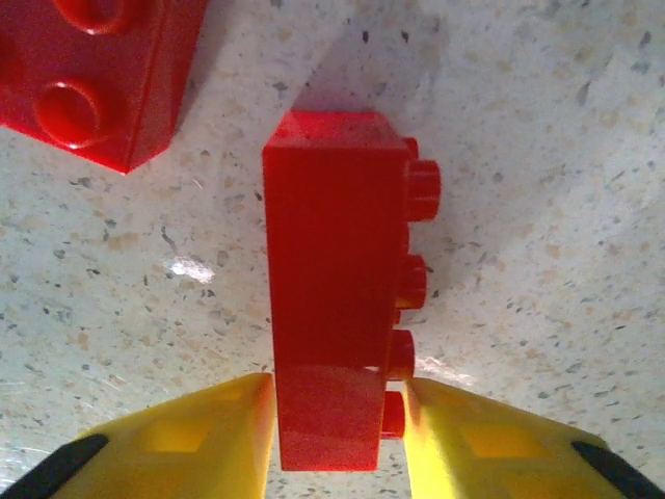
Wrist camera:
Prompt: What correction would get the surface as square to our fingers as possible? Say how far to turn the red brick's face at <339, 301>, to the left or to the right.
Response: turn it 1° left

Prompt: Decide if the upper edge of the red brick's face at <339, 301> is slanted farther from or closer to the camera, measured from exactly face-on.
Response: closer

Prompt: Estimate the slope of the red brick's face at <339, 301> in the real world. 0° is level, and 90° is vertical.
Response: 0°

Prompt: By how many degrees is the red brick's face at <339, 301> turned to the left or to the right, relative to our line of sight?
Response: 1° right

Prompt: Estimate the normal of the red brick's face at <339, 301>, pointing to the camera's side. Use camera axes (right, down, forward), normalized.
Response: x=0.00, y=0.45, z=-0.89

